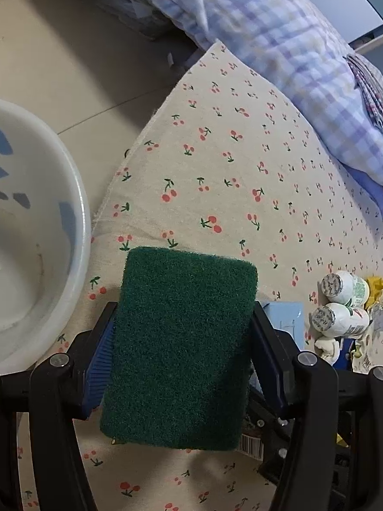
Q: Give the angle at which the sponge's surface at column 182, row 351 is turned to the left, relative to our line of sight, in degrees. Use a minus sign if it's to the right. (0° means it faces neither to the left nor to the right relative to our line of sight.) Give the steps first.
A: Normal (right, down, forward): (0.08, -0.32, -0.95)
Result: -3
